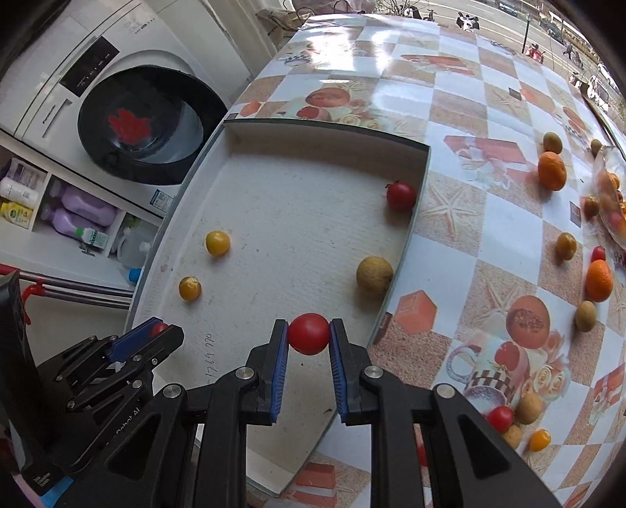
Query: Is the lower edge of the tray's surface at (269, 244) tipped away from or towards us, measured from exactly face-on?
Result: Towards
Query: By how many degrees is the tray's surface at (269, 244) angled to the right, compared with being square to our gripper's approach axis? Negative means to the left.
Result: -19
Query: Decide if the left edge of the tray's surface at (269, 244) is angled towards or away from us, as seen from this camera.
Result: Away
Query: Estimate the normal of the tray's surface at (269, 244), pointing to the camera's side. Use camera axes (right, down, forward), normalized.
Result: (-0.26, -0.28, -0.92)
